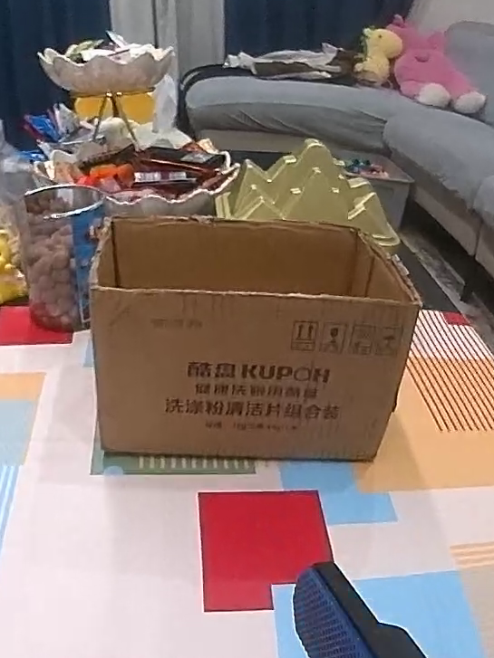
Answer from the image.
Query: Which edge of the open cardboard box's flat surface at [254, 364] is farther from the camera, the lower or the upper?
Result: lower
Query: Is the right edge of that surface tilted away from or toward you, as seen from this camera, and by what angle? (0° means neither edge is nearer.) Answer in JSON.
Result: {"direction": "away", "degrees": 7}
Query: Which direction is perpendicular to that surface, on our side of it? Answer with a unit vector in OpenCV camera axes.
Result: [0.10, 0.53, -0.85]
